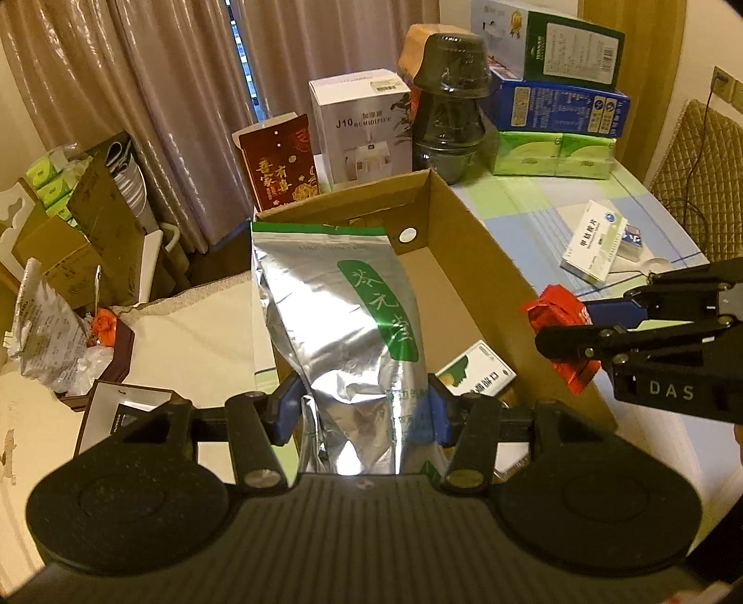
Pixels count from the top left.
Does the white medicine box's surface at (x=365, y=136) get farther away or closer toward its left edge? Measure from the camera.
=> Closer
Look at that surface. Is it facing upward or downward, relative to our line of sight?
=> Down
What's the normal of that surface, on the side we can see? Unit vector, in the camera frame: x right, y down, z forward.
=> (0.25, 0.77, -0.59)
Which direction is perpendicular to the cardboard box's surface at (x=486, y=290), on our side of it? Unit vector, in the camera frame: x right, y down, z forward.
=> (-0.94, 0.30, -0.14)
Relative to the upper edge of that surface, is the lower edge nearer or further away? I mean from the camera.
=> Further away
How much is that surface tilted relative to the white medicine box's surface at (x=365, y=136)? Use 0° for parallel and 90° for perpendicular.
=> 86°
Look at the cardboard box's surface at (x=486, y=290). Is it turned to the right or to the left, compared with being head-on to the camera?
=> Left
